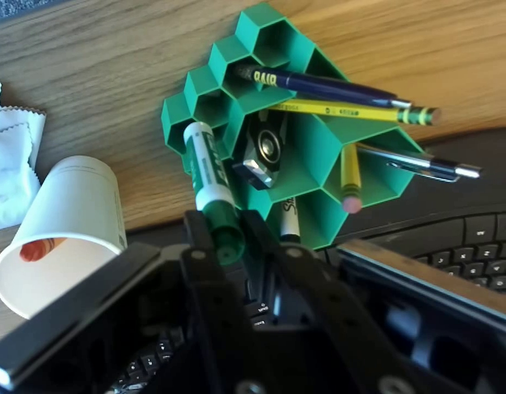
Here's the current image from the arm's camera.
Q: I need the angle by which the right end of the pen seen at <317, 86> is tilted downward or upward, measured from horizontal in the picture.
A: 13 degrees down
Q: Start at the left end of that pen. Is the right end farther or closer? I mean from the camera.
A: closer
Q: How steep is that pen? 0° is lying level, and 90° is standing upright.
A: 59 degrees
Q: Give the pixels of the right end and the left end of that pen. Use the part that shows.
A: <410, 107> and <234, 67>
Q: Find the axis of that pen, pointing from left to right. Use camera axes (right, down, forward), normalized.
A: x=0.69, y=0.39, z=-0.61
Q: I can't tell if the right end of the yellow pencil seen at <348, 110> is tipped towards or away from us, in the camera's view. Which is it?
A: towards
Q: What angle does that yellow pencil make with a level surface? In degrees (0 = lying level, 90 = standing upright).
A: 60 degrees
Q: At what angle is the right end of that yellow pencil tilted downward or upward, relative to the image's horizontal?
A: 6 degrees down
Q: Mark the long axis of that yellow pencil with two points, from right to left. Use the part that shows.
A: <439, 120> and <270, 102>
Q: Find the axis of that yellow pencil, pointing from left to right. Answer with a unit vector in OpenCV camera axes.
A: x=0.63, y=0.27, z=-0.73
